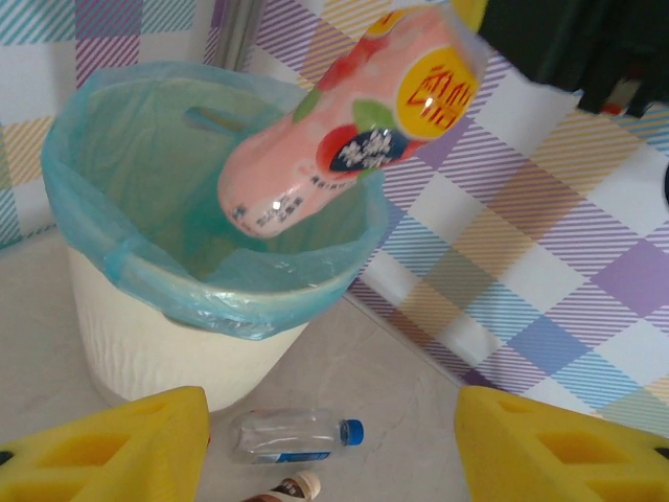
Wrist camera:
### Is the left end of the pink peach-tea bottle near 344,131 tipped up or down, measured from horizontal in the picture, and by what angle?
Down by 38 degrees

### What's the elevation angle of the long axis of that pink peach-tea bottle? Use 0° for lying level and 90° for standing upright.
65 degrees

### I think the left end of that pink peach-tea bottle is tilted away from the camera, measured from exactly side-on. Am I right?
Yes

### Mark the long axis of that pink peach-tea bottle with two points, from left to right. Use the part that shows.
230,220 and 475,30

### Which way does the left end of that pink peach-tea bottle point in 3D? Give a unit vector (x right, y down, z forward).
x=-0.75, y=0.45, z=0.48

